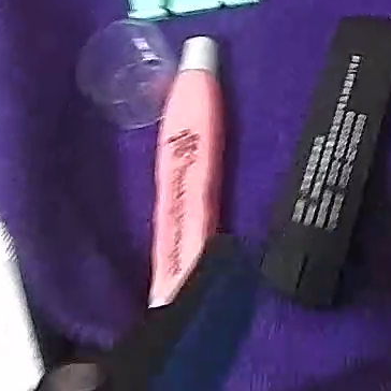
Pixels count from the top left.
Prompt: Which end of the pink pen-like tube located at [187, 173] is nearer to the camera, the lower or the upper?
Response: Lower

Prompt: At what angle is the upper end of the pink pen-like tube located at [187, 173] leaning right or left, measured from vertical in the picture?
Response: 7° right

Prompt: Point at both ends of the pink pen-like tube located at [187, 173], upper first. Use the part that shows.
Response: [207, 37] and [175, 309]

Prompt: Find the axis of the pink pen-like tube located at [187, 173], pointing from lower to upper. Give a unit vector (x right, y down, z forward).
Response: (0.12, -0.95, 0.29)

